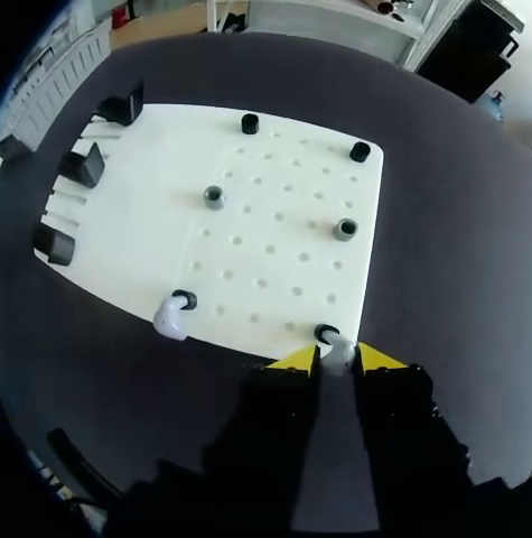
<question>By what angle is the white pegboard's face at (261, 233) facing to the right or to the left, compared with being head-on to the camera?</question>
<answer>3° left</answer>
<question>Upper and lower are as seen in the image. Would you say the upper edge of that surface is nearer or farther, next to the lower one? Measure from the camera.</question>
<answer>Farther</answer>
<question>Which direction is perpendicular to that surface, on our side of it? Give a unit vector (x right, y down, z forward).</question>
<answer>x=-0.03, y=-0.16, z=-0.99</answer>
